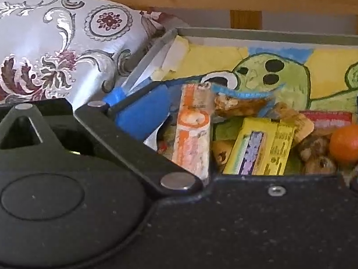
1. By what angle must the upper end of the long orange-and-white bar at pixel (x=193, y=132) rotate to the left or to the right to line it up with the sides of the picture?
Turn it 4 deg left.
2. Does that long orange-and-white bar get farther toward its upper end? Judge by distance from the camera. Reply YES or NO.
YES
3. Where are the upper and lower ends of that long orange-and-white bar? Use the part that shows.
(x=197, y=84) and (x=190, y=180)
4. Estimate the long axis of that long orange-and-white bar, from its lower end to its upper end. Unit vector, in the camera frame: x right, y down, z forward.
(0.11, -0.80, 0.59)
